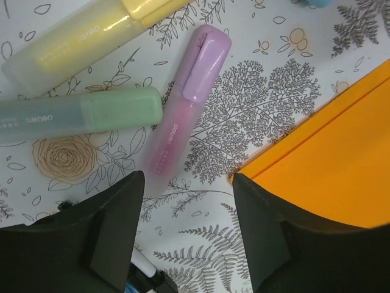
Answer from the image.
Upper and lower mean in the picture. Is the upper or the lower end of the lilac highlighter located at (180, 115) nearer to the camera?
Upper
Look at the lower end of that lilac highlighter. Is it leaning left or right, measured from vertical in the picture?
Left
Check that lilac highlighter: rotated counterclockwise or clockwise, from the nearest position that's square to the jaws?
Clockwise
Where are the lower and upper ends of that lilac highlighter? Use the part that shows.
(145, 196) and (217, 29)
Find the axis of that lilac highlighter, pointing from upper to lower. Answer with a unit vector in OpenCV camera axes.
[-0.41, 0.87, 0.27]
